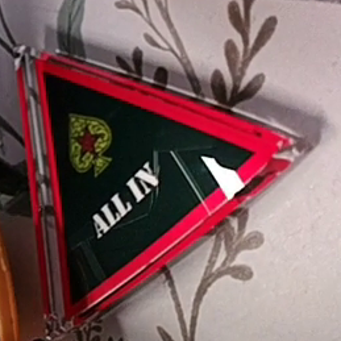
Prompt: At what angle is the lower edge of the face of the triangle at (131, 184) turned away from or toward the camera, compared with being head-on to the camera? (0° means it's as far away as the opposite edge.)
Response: Away from the camera by 7 deg.

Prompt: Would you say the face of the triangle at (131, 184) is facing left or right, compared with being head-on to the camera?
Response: Left.

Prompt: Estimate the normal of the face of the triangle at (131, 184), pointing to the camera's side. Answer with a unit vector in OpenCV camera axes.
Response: [-0.53, 0.07, -0.85]

